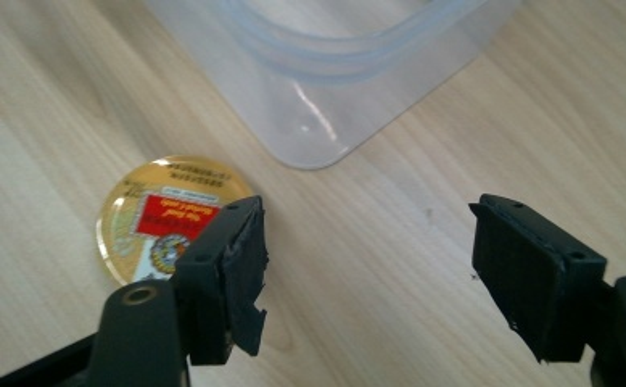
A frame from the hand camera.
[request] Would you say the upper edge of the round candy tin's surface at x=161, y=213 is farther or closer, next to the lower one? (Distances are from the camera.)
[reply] farther
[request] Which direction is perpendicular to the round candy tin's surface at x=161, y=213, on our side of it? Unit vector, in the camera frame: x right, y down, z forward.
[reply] (0.05, -0.28, -0.96)
